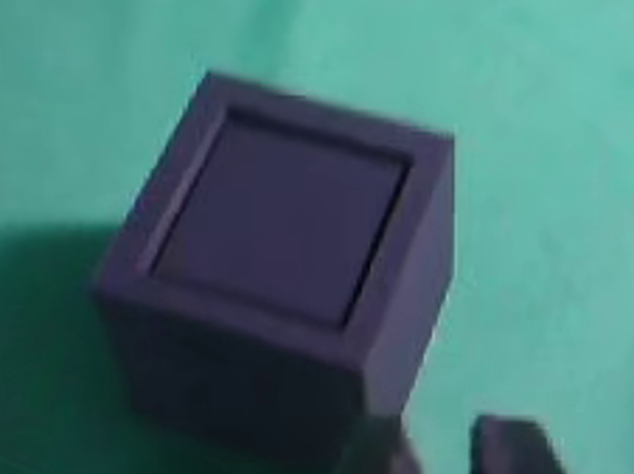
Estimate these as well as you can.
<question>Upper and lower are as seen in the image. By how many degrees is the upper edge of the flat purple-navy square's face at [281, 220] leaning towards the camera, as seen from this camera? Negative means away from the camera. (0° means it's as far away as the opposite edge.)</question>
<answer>-34</answer>
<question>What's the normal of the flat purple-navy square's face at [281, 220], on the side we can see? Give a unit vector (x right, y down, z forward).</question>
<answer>[-0.05, -0.55, -0.83]</answer>
